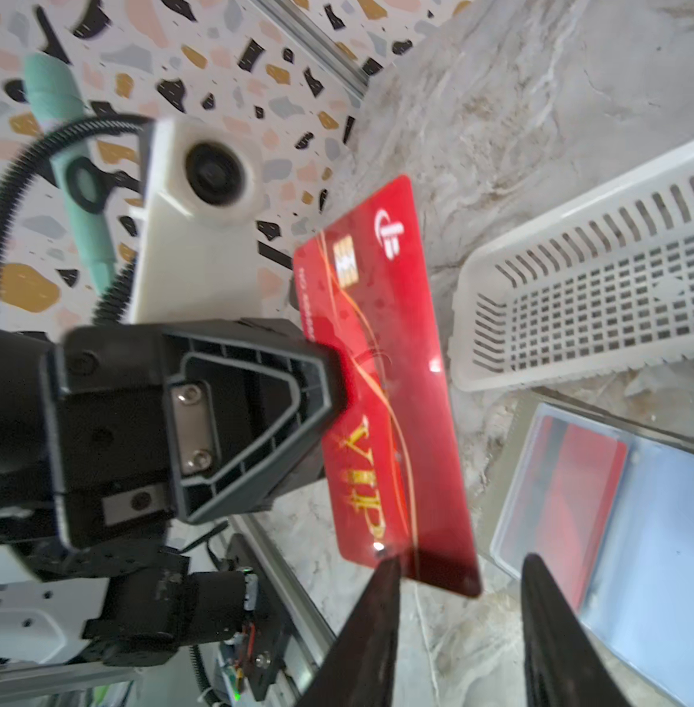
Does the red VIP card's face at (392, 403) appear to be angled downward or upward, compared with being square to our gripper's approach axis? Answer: Upward
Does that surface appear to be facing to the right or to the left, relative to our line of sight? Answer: To the left
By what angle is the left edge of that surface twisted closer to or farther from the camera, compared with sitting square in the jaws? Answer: Farther from the camera by 38°
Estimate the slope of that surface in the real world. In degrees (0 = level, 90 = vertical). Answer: 26°
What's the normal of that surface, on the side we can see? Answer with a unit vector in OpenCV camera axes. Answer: [-0.81, 0.11, -0.58]
